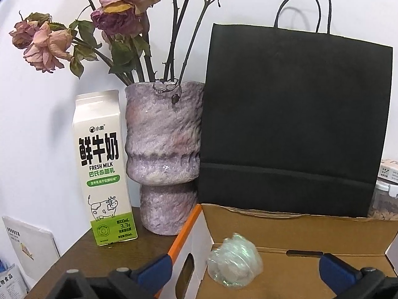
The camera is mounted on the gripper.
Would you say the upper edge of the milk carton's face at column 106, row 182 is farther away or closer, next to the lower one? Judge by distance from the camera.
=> closer
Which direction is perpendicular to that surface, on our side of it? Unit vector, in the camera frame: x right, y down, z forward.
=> x=0.35, y=0.18, z=-0.92
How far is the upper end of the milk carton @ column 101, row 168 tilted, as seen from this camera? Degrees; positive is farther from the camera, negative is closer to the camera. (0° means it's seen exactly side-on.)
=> -14
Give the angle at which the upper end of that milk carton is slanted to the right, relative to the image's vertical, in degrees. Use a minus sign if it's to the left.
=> -8
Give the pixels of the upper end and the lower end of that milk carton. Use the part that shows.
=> column 96, row 92 and column 117, row 244
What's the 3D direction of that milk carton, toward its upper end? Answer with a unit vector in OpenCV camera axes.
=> x=-0.03, y=-0.98, z=-0.18
